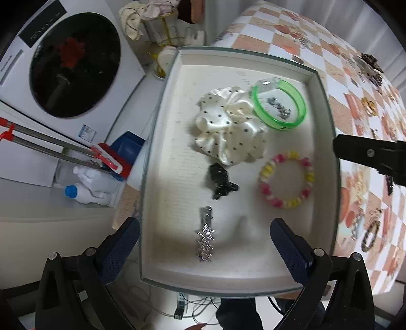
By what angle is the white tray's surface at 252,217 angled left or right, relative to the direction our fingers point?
5 degrees left.

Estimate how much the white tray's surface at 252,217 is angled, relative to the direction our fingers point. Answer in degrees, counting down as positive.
-24

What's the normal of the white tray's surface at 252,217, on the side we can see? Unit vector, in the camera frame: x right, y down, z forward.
[-0.07, -0.20, -0.98]

